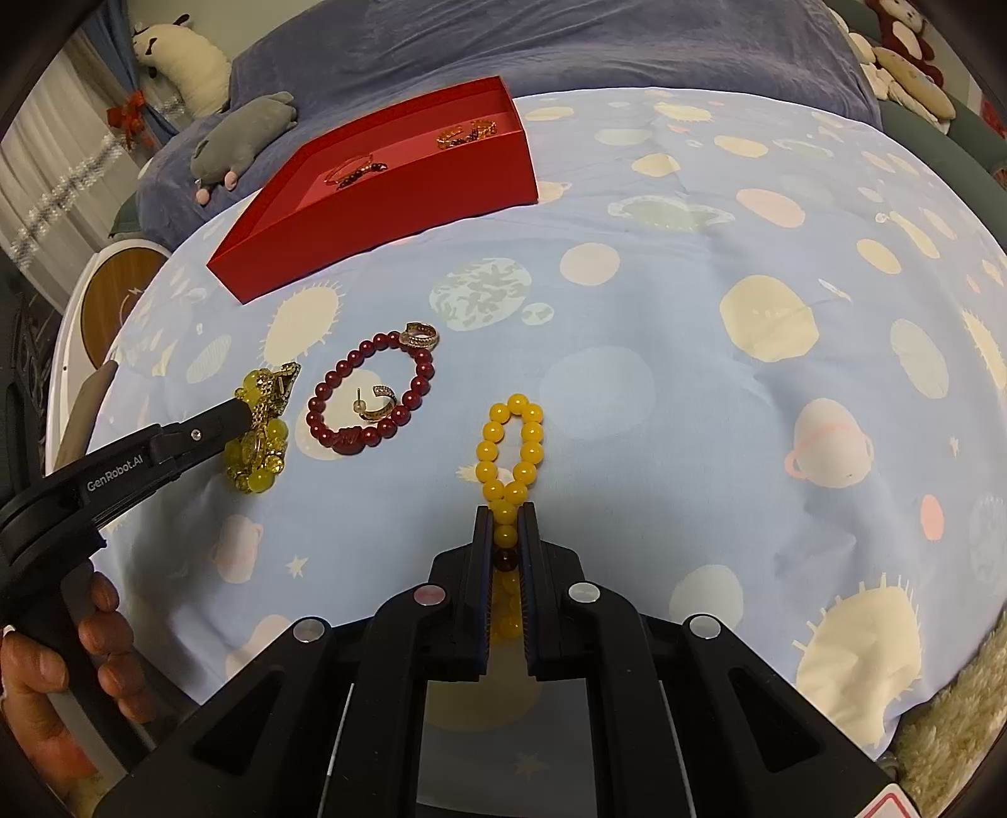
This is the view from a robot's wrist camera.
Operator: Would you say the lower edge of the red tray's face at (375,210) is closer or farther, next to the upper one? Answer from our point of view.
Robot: farther
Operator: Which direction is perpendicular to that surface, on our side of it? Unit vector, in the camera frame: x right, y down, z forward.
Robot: (0.08, 0.86, -0.50)
